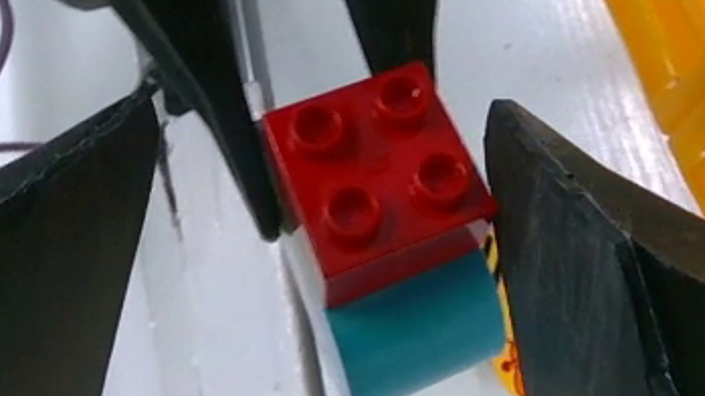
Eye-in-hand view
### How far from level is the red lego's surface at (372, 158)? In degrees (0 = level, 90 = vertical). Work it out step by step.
Normal (right, down, forward): [0.02, -0.34, -0.94]
Up: [-0.63, -0.07, -0.77]
Result: 43°

